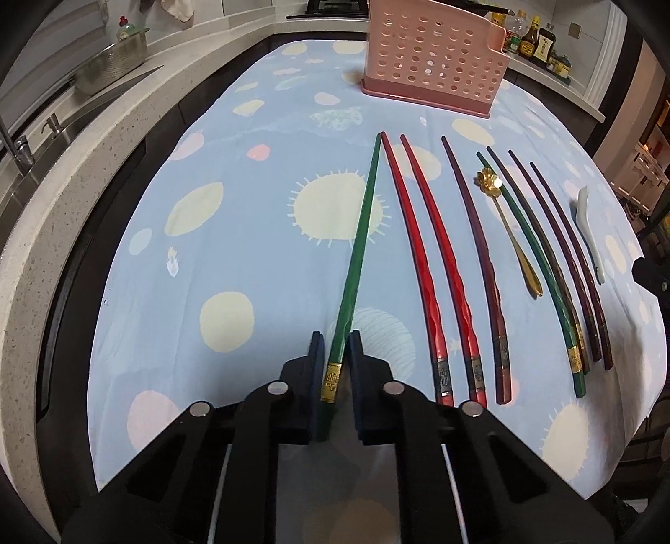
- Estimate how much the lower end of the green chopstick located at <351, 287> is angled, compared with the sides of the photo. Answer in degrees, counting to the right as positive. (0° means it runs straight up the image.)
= -11
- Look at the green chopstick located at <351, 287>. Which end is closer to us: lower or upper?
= The lower end
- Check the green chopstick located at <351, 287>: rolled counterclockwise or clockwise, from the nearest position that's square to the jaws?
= Clockwise
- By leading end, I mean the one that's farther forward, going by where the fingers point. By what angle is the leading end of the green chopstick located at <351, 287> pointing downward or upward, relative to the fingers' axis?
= 46 deg upward
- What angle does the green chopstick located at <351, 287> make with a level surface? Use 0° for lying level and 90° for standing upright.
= 1 deg
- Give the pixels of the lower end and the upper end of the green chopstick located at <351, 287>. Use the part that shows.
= <317, 441> and <379, 133>
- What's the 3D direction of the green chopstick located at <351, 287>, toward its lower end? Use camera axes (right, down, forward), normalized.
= (-0.20, 0.86, -0.47)
